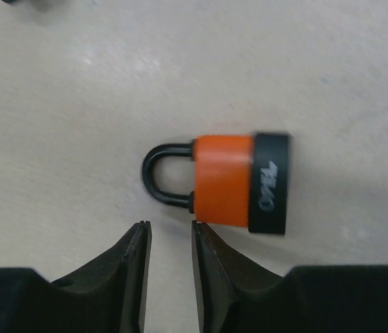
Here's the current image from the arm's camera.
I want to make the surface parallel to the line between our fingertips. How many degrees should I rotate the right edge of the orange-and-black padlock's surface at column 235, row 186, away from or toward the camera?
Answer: Turn it 20° away from the camera
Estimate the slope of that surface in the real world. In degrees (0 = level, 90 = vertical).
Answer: 5°
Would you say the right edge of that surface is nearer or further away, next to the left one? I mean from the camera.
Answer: Nearer
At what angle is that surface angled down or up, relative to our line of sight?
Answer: 17° down
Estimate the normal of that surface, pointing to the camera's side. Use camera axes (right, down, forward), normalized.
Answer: [-0.28, 0.22, -0.93]
